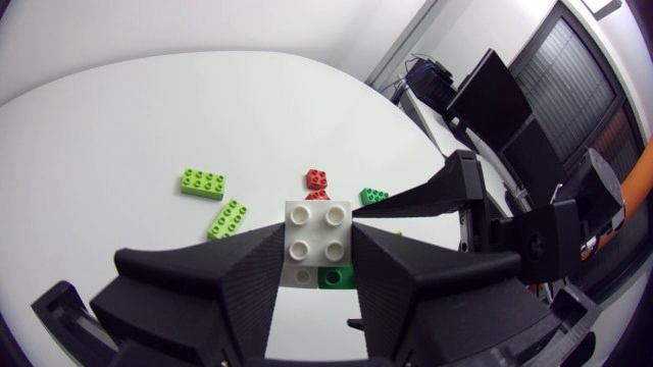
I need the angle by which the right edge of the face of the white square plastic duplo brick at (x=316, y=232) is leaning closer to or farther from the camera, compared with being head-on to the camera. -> 2° farther
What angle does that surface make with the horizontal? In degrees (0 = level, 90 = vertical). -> 44°
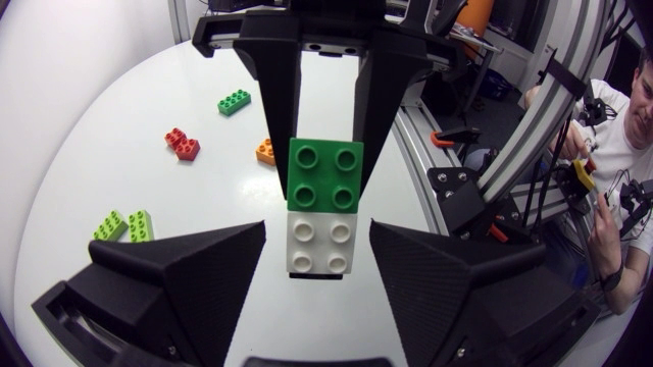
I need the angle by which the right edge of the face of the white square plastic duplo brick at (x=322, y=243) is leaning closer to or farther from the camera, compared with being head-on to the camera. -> 5° farther
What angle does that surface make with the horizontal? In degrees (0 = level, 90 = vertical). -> 42°
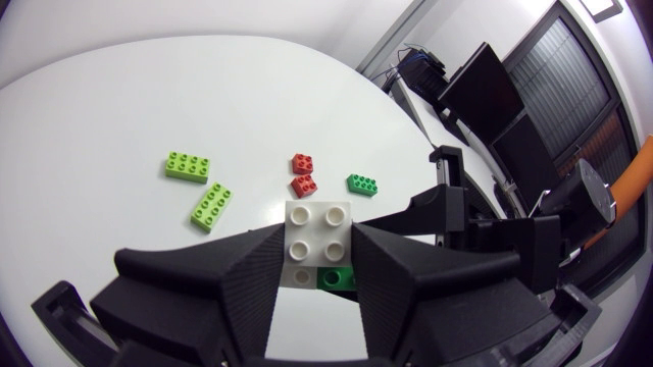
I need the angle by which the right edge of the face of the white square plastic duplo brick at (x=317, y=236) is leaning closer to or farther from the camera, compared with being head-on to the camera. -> 0°
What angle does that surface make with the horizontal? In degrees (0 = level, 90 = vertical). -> 39°
